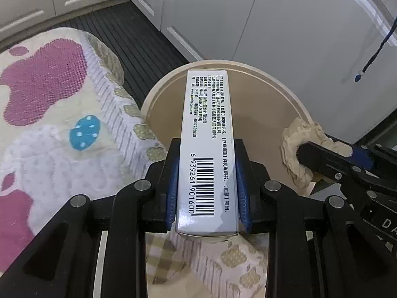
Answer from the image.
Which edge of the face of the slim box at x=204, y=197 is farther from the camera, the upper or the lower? upper
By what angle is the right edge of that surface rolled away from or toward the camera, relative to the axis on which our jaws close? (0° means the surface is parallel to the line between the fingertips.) away by 1°
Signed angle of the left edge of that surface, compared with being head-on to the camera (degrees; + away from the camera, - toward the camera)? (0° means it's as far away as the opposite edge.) -2
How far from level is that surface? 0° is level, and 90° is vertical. 9°
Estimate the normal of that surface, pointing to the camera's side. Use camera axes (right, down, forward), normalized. [0.01, -0.38, -0.92]
